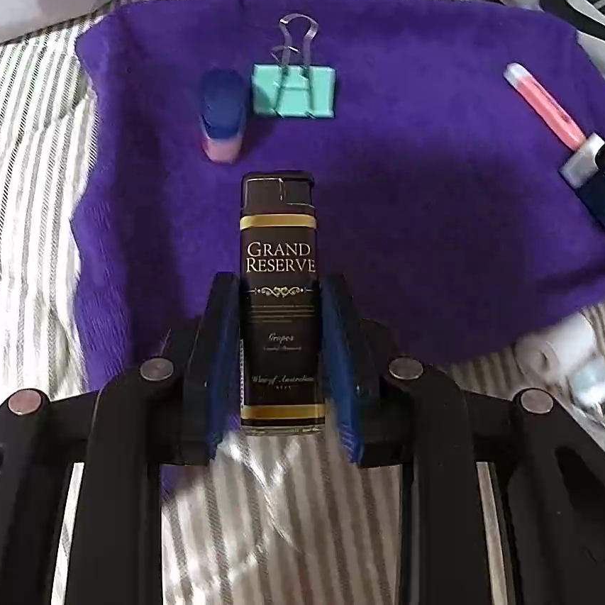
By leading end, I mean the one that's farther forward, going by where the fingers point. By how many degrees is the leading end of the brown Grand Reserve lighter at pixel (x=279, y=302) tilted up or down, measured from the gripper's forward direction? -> up by 51 deg
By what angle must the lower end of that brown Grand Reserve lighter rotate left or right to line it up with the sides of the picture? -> turn it left by 1 deg
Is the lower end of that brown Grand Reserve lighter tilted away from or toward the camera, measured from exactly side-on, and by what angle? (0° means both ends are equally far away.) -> toward by 7 deg
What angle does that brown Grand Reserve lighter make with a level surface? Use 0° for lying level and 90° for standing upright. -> 8 deg
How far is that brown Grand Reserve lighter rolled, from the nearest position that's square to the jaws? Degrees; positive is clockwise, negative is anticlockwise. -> -2
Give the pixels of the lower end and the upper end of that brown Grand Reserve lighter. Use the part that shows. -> (x=282, y=432) and (x=276, y=171)
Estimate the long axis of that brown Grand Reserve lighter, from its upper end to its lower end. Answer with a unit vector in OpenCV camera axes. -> (0.03, 0.99, -0.11)
